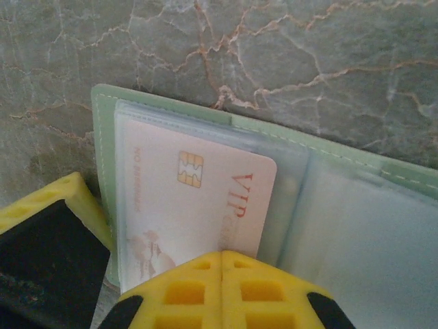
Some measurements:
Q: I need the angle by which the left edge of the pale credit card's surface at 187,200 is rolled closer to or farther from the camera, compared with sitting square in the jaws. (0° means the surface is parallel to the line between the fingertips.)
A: farther by 27°
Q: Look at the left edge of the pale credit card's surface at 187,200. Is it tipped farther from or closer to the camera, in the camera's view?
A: farther
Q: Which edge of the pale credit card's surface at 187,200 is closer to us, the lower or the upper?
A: upper
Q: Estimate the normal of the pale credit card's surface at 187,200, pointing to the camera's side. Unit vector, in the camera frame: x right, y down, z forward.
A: (-0.47, 0.27, -0.84)
